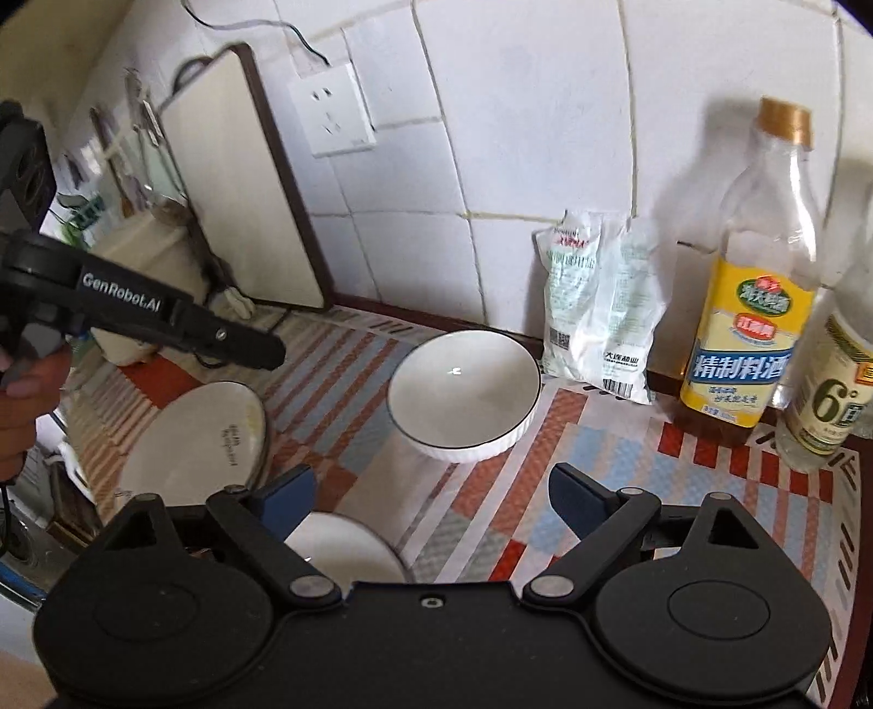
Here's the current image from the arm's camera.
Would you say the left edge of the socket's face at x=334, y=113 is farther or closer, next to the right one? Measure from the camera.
farther
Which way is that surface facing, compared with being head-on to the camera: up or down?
down
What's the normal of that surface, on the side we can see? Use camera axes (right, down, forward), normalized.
[-0.49, 0.66, -0.56]
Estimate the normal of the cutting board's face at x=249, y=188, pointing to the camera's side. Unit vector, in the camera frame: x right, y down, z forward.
[-0.52, 0.60, -0.62]
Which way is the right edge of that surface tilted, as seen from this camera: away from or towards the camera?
towards the camera
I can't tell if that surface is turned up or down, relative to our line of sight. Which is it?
down
